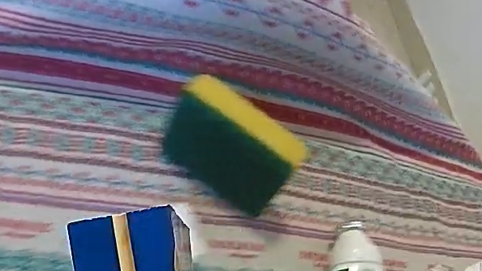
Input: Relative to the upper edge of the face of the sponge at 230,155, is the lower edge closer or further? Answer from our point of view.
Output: Further
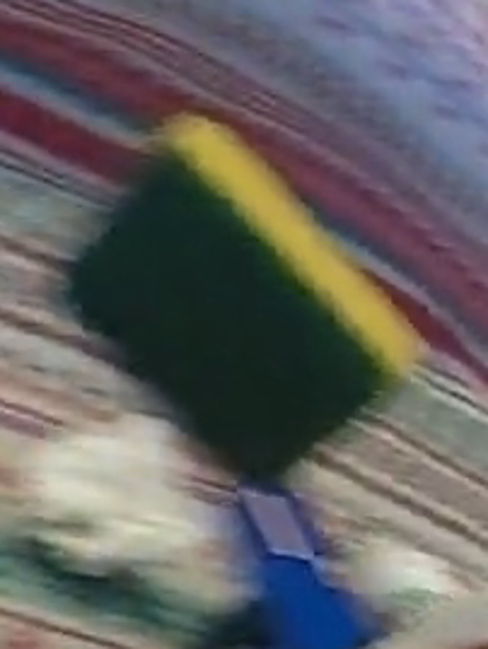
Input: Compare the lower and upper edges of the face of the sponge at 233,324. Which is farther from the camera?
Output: The lower edge
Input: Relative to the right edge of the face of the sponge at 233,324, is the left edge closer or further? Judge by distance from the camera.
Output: Further
